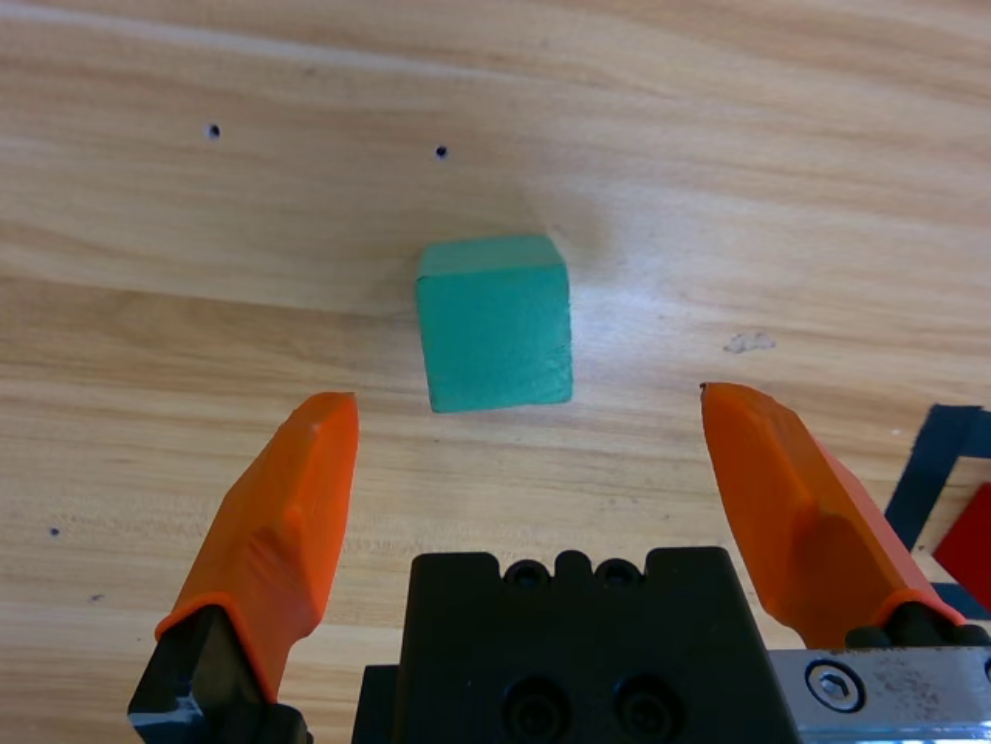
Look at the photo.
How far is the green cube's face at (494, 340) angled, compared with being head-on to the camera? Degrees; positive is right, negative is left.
3
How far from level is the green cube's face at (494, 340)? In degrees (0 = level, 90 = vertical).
1°.
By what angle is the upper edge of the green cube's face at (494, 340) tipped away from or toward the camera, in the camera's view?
Toward the camera by 19°.
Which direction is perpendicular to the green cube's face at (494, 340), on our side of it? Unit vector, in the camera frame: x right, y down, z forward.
x=0.04, y=0.38, z=-0.92
